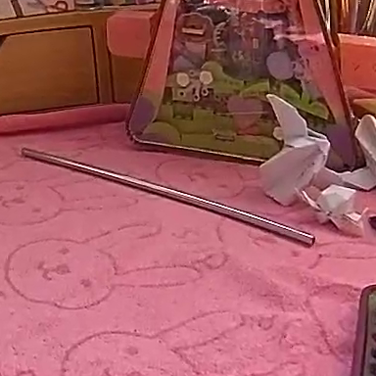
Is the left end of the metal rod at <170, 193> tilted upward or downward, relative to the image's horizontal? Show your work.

Ends: left <20, 152>; right <316, 242>
Result: Upward

